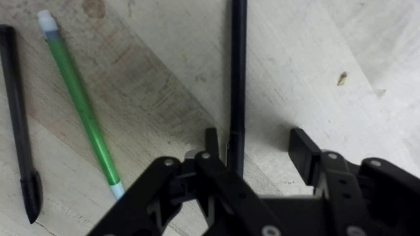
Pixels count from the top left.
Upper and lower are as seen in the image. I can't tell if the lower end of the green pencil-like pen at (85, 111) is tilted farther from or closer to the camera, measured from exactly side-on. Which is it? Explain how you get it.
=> Ends: lower (121, 197); upper (42, 10)
Axis, upper to lower (right, down, forward): x=0.17, y=0.90, z=0.39
Result: farther
